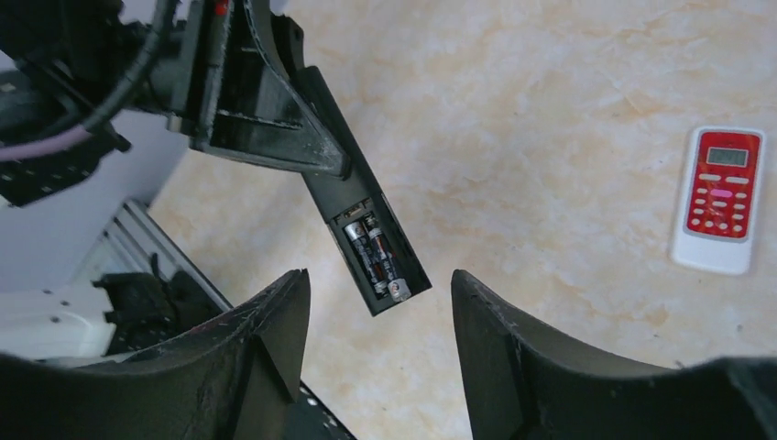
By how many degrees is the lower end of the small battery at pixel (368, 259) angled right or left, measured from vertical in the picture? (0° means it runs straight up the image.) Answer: 24° right.
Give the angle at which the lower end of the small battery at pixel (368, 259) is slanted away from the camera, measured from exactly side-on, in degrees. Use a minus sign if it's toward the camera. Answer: -7
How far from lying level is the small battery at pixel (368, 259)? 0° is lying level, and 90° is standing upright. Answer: 13°.
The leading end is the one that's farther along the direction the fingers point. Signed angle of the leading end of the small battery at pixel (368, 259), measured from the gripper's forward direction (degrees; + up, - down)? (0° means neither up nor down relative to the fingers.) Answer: 28
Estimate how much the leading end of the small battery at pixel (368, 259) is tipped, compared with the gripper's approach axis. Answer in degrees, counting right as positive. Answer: -28
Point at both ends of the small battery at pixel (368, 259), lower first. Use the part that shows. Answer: (385, 296) and (352, 222)
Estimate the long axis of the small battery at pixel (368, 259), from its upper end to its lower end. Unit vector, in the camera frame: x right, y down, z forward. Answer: (0.42, 0.89, -0.20)
